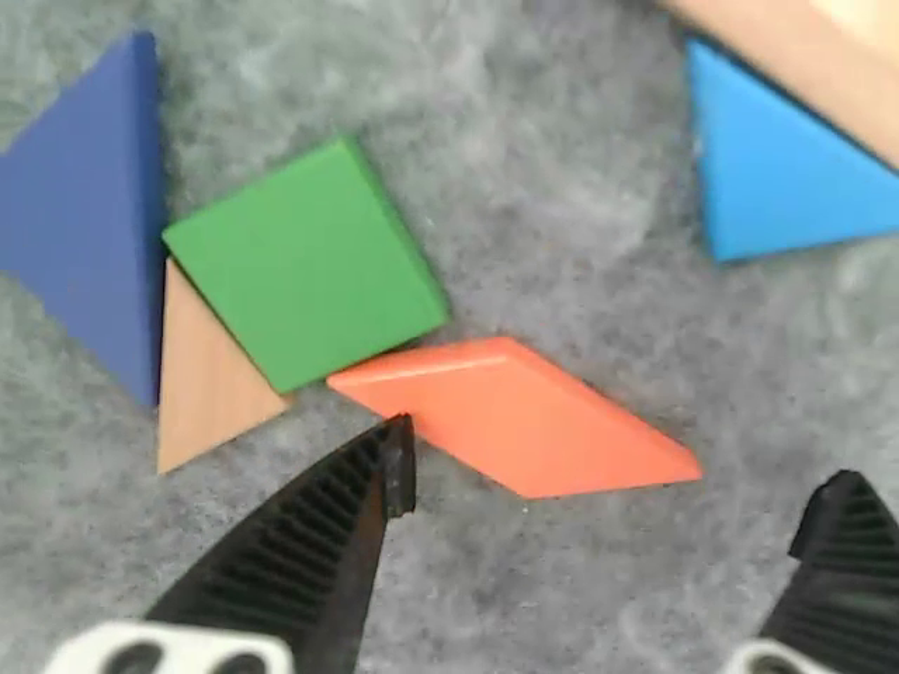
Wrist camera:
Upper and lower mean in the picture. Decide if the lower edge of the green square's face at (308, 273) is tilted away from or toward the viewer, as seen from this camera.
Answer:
away
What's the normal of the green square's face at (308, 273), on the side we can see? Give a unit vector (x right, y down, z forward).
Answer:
[0.04, 0.45, -0.89]
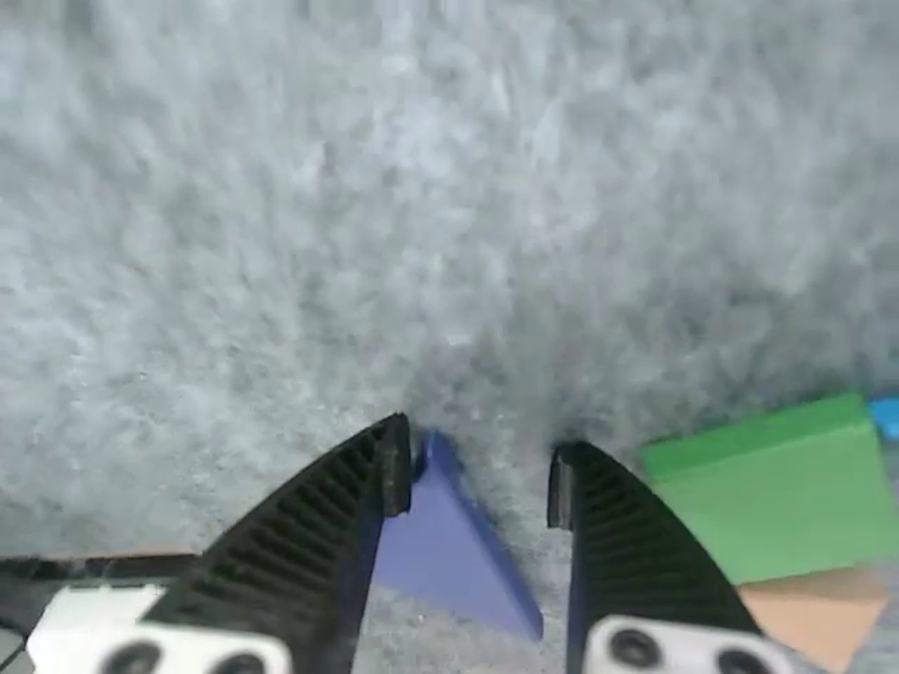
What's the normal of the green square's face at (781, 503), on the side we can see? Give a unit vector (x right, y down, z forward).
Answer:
[-0.15, 0.60, -0.79]
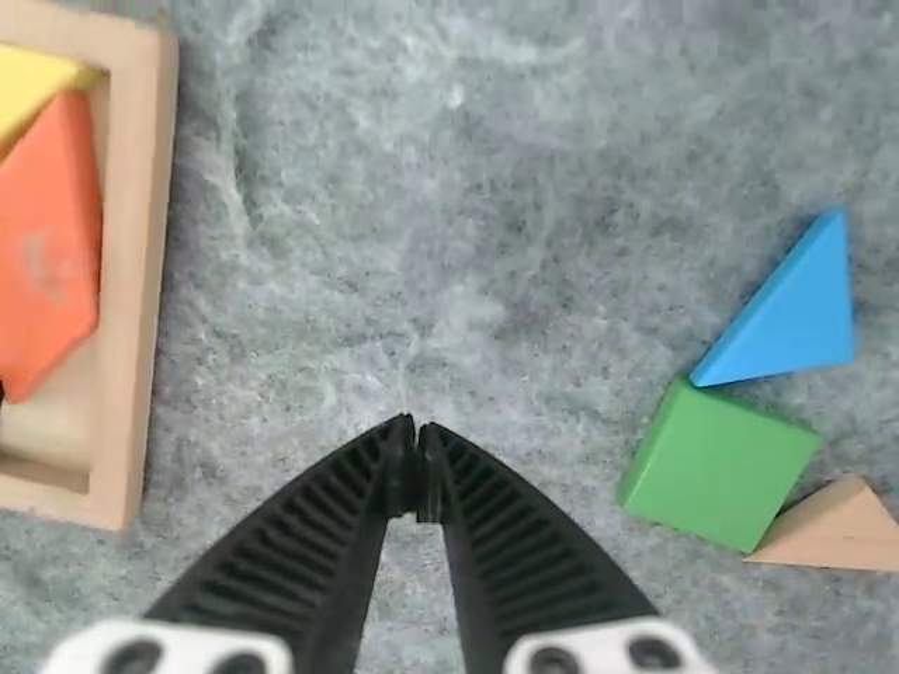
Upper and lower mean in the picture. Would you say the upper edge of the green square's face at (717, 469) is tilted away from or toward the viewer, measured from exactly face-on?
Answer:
toward
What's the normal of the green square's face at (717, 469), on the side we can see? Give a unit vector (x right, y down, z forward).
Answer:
[-0.07, 0.32, -0.95]
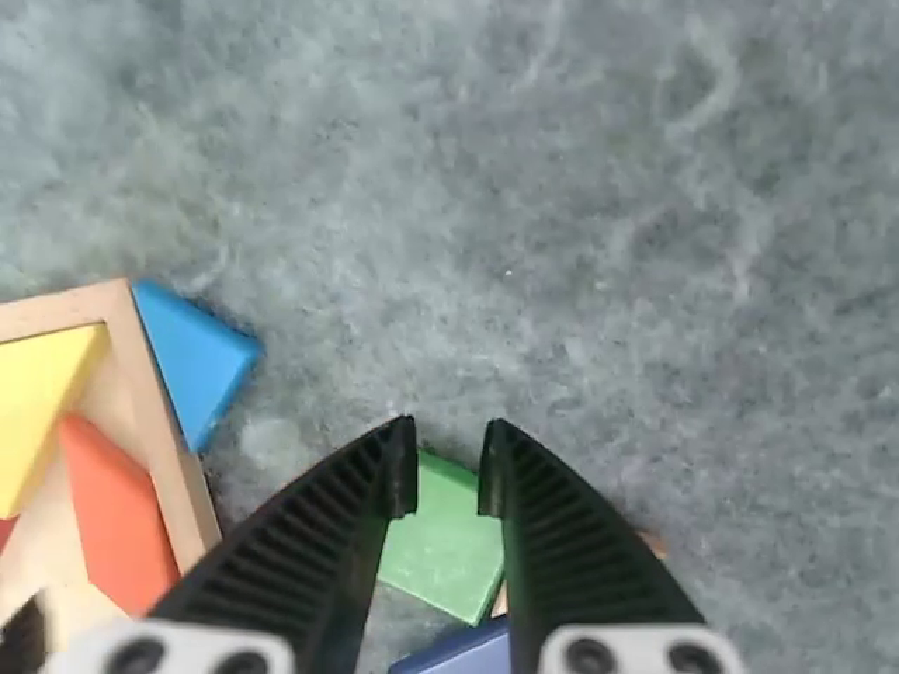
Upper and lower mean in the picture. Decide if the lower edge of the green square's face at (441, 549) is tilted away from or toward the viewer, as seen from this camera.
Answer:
away
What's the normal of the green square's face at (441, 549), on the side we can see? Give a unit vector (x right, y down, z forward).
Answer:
[-0.25, 0.14, -0.96]
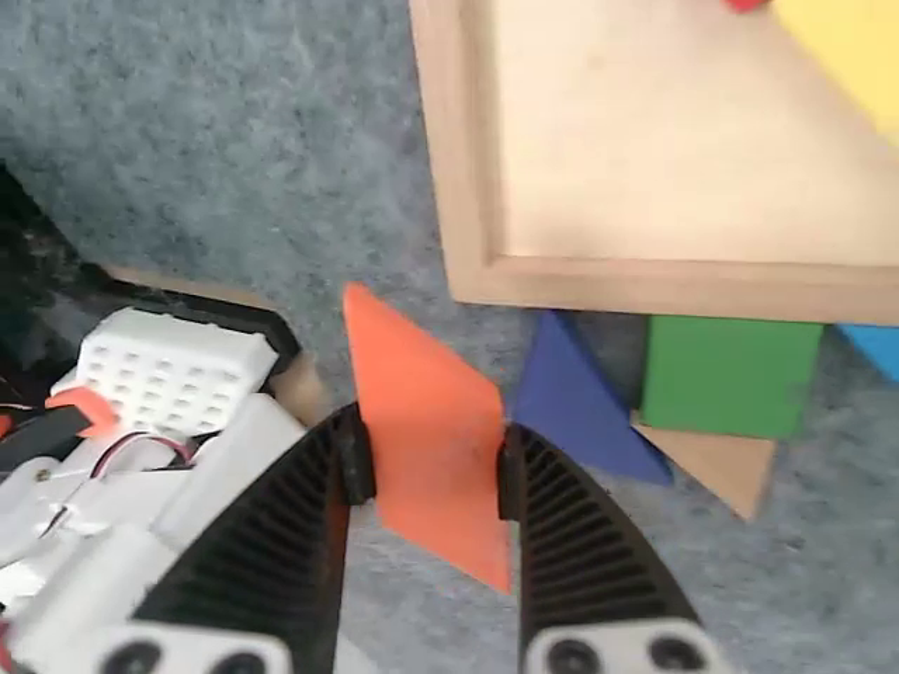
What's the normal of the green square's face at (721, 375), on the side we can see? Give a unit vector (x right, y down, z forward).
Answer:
[-0.27, 0.55, -0.79]
